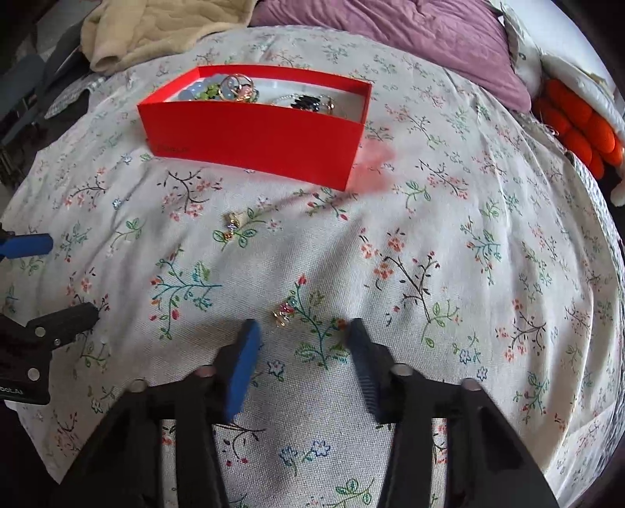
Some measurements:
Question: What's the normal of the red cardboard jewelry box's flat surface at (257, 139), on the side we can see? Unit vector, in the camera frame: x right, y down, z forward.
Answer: [-0.25, 0.81, -0.53]

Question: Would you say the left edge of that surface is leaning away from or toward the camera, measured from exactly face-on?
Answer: away

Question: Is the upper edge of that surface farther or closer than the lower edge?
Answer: closer

